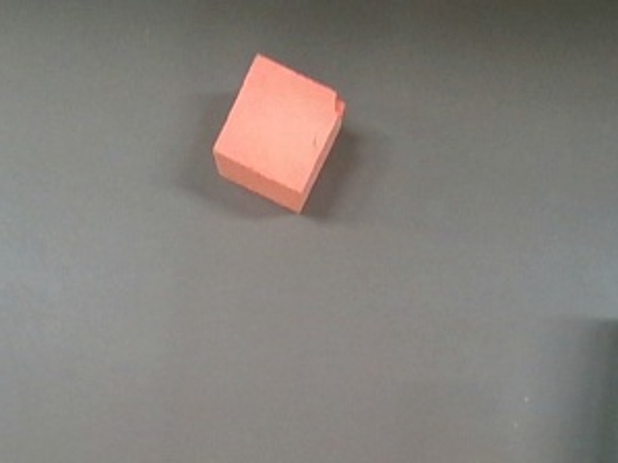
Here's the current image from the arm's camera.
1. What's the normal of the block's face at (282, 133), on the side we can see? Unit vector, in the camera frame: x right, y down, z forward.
x=0.06, y=-0.17, z=-0.98
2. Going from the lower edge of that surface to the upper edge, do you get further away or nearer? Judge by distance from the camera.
Further away
